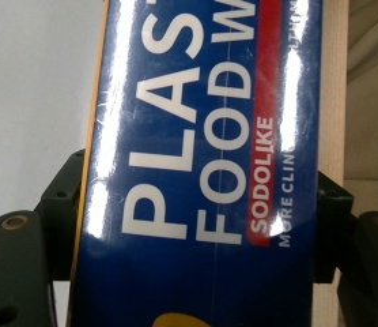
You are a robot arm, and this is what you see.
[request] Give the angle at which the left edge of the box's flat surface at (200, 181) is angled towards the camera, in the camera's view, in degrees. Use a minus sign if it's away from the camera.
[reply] 4
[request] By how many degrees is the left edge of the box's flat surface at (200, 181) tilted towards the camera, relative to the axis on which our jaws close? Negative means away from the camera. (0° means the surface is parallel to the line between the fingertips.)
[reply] -6
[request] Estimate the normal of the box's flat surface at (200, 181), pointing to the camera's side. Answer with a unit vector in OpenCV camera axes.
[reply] x=0.02, y=-0.11, z=-0.99
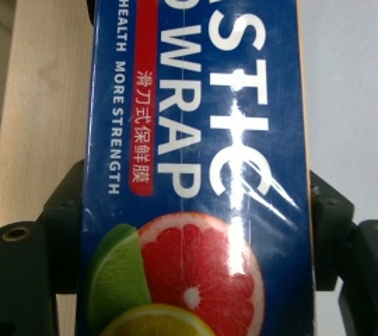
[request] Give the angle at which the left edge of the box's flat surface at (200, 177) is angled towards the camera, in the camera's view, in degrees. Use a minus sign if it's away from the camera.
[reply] 8
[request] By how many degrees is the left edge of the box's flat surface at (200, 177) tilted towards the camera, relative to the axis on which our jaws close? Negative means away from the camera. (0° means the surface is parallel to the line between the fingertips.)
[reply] 1
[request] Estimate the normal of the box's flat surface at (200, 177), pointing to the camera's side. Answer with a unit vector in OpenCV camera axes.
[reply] x=0.10, y=-0.12, z=-0.99
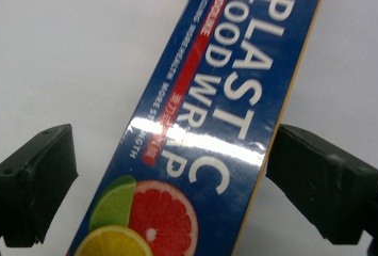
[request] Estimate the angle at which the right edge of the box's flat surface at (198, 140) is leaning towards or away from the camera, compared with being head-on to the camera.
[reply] away from the camera by 4°
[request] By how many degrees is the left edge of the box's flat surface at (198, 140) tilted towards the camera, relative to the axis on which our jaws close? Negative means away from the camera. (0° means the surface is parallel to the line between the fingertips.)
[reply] -6
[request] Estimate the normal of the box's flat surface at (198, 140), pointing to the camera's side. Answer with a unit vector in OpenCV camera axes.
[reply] x=0.03, y=-0.24, z=-0.97
